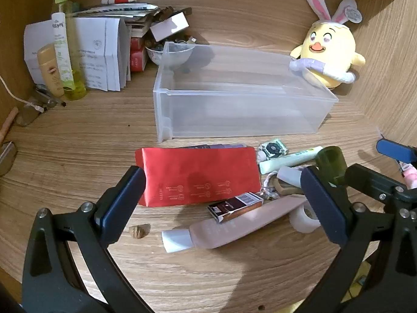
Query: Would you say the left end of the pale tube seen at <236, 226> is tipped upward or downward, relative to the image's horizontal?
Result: down
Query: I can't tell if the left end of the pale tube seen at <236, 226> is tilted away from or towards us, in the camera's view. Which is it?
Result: towards
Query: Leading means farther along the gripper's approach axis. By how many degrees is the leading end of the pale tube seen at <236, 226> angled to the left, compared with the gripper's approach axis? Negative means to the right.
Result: -69
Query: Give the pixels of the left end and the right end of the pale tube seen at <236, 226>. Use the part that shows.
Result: <163, 245> and <304, 196>
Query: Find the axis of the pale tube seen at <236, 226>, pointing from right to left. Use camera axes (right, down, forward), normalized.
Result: [-0.95, 0.21, -0.23]
